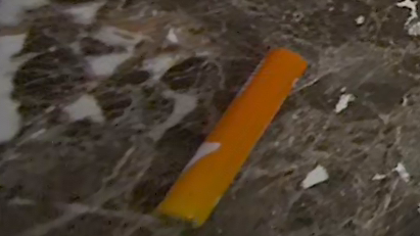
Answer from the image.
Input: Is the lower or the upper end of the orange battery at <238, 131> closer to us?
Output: lower
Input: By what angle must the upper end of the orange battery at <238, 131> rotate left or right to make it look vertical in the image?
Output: turn it 34 degrees left
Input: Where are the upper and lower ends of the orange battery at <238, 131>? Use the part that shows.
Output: <292, 52> and <177, 219>
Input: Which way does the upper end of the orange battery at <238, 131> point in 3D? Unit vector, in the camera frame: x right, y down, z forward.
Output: (0.46, -0.84, 0.29)
